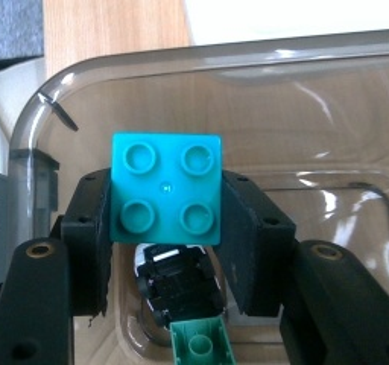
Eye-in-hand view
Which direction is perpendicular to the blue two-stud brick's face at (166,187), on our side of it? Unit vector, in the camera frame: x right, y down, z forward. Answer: x=0.14, y=-0.01, z=-0.99
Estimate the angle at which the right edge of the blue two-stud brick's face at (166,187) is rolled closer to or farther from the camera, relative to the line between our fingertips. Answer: Closer by 4°
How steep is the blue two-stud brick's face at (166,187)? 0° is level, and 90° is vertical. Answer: 10°
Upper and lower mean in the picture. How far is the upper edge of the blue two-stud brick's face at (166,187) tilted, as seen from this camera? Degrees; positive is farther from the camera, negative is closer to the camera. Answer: 0
